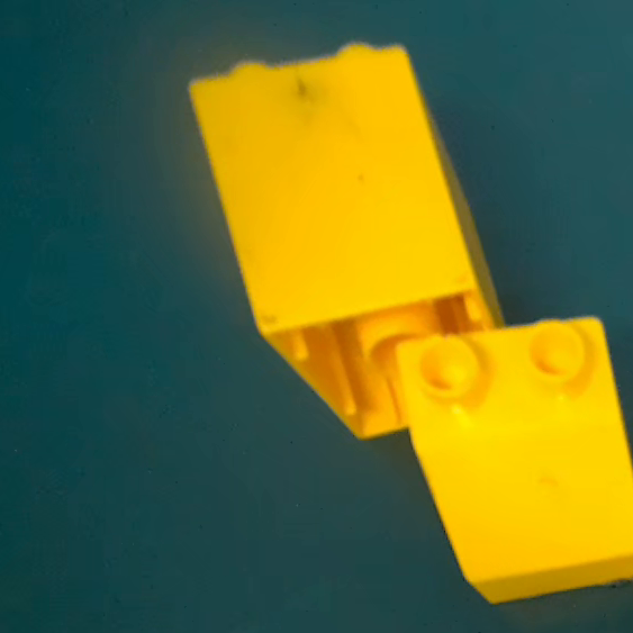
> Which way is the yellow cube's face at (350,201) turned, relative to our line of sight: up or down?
Up
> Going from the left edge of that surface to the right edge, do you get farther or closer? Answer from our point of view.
Closer
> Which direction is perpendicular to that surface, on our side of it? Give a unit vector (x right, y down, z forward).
(-0.37, -0.49, -0.79)
